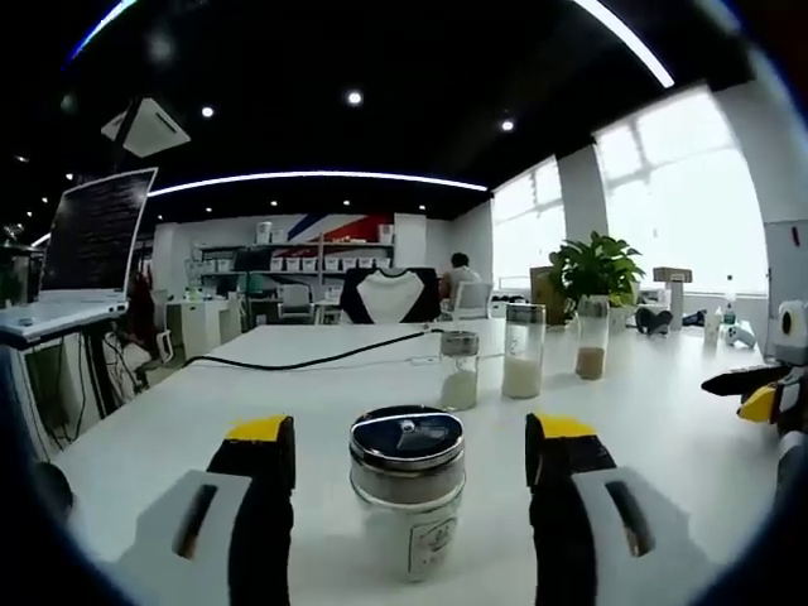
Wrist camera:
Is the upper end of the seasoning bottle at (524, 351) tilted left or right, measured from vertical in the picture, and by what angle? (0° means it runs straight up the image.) 3° right.
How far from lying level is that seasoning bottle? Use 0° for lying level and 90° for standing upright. 88°.
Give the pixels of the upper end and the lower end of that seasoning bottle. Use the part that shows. (525, 304) and (520, 398)
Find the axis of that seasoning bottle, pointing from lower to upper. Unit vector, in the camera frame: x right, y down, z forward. (-0.03, -1.00, -0.06)
